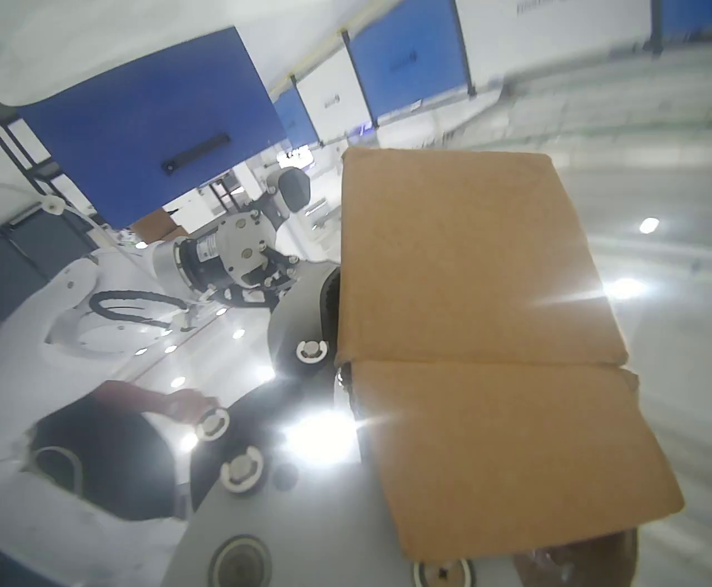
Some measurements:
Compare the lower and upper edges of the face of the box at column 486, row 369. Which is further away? upper
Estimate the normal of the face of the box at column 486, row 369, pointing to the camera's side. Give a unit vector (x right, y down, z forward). x=0.04, y=-0.44, z=-0.90
